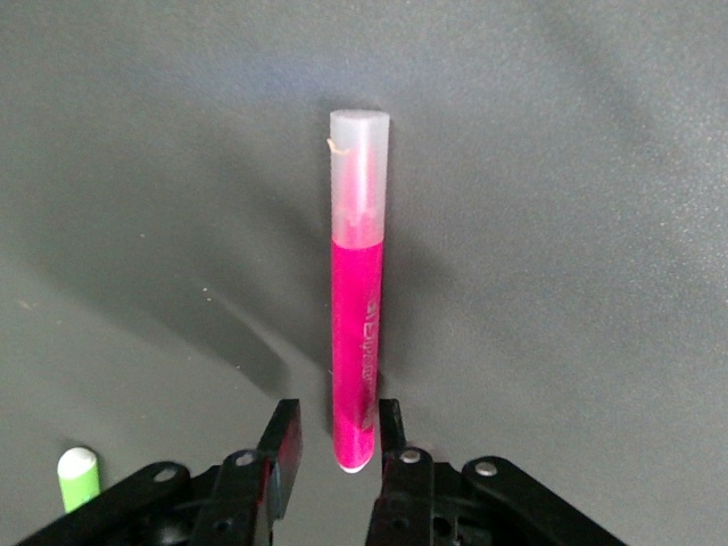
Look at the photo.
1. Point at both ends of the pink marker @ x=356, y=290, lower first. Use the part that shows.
x=352, y=472 and x=361, y=111
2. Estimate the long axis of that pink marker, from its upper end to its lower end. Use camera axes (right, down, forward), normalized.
[-0.03, 0.89, 0.45]
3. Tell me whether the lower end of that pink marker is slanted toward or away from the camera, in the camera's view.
away from the camera
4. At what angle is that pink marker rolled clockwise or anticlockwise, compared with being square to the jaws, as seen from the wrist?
3° clockwise
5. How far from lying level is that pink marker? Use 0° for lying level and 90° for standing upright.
2°
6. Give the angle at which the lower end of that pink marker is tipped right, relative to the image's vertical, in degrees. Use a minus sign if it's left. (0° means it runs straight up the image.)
-1
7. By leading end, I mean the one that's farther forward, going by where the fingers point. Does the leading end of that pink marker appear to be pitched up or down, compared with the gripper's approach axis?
down
